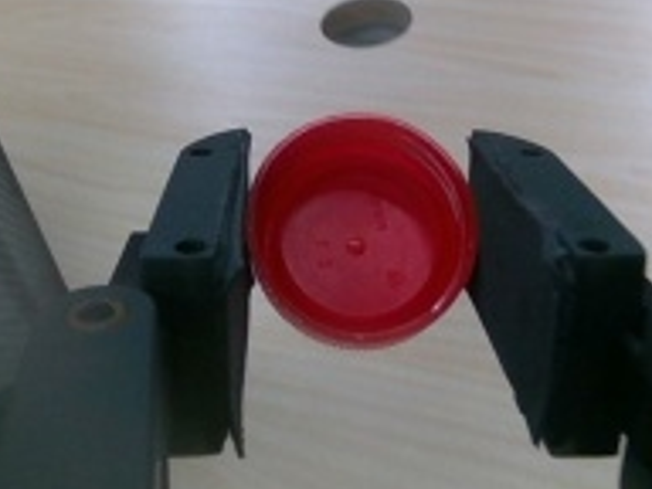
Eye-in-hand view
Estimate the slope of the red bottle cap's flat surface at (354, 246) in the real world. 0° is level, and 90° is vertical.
30 degrees

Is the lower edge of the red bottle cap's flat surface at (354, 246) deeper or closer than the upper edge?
closer

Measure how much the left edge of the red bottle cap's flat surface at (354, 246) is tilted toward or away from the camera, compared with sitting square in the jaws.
away by 2 degrees

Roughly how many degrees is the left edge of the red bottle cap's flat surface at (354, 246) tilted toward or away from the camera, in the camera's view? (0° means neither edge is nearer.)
toward by 3 degrees

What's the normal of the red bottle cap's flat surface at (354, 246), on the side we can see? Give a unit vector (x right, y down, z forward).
x=0.01, y=-0.19, z=-0.98

